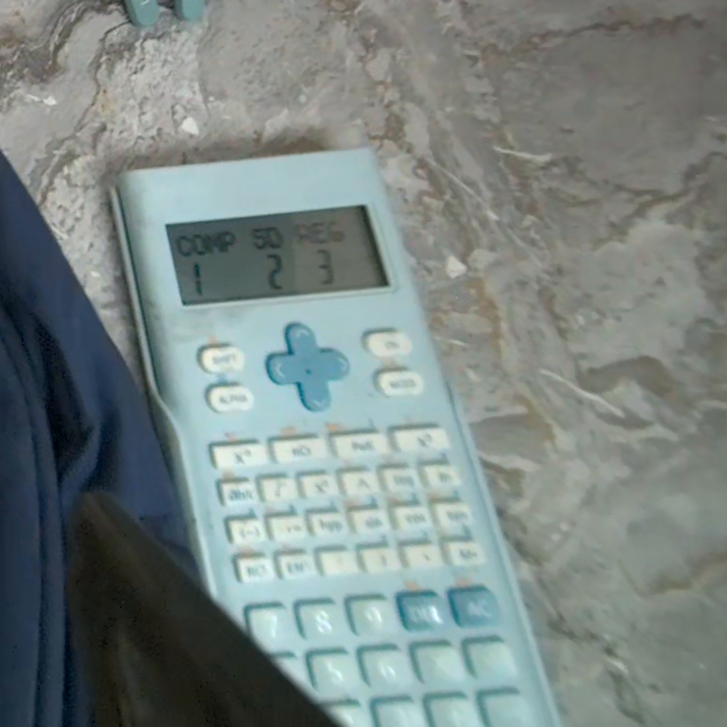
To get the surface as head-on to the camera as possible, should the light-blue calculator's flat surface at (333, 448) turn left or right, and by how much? turn it 33 degrees left
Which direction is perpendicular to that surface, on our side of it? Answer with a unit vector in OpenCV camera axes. x=0.57, y=-0.07, z=-0.82
